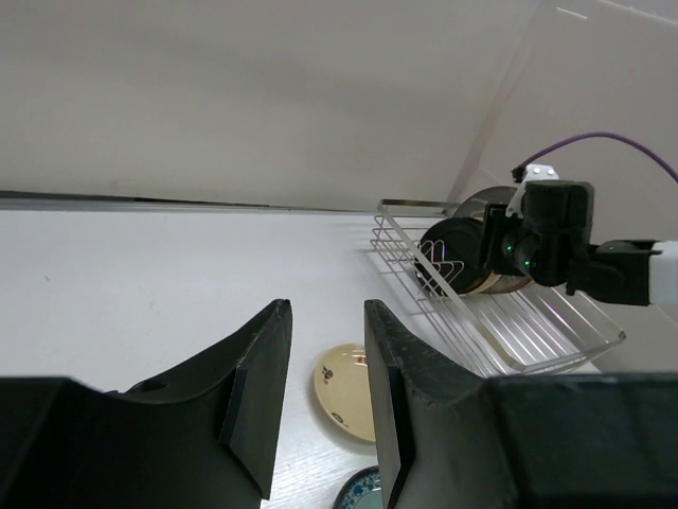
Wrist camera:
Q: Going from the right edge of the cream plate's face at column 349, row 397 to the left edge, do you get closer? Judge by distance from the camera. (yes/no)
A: yes
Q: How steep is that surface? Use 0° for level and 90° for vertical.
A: 3°
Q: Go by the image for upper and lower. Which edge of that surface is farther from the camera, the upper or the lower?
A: the upper edge
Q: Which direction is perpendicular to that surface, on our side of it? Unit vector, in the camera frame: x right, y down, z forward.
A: (0.36, -0.75, -0.55)
